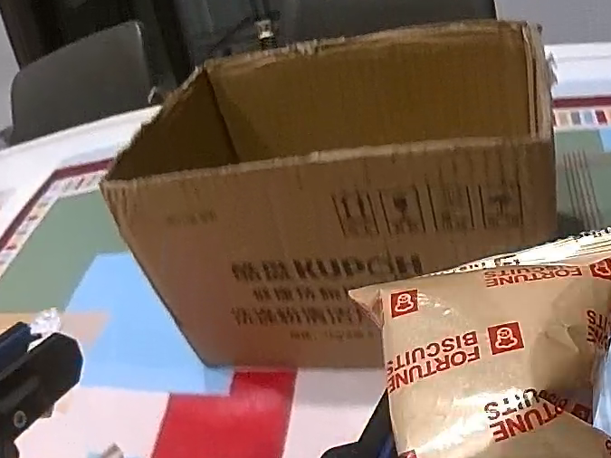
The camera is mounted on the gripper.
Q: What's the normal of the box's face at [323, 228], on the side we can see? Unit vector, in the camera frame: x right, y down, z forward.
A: [-0.27, 0.66, -0.71]
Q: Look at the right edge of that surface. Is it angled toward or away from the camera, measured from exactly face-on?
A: Toward.
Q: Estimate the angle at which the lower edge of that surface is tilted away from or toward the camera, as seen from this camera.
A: 43 degrees away.
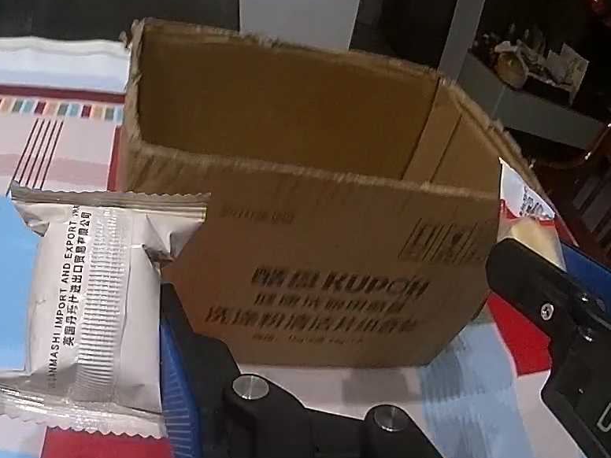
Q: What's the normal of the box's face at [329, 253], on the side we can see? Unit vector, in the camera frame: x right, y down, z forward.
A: [0.18, 0.70, -0.69]
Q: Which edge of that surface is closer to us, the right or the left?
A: Left.
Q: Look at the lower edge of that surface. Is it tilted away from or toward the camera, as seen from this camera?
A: Away.
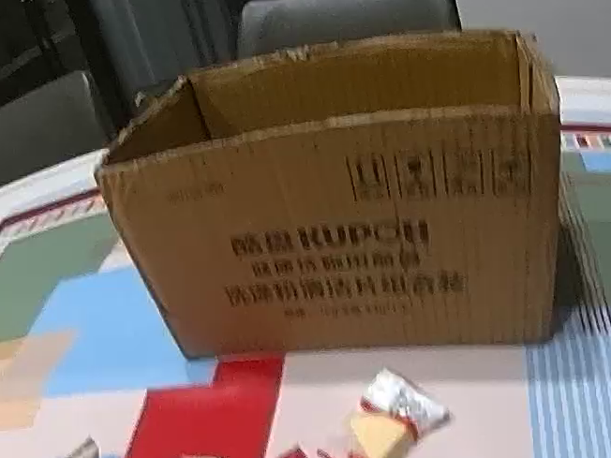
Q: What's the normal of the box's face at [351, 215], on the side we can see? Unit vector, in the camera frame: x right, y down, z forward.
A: [-0.20, 0.58, -0.79]
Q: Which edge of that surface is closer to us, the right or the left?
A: Right.
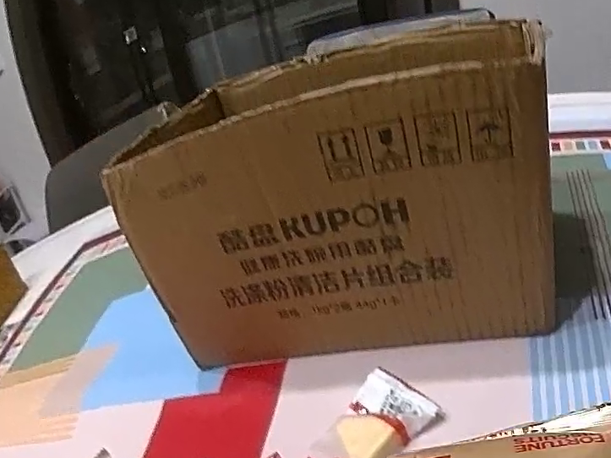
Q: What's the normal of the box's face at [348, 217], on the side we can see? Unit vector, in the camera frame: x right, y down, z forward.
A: [-0.31, 0.53, -0.79]
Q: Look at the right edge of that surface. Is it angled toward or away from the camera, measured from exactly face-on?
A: Toward.
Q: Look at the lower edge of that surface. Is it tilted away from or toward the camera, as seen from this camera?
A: Away.
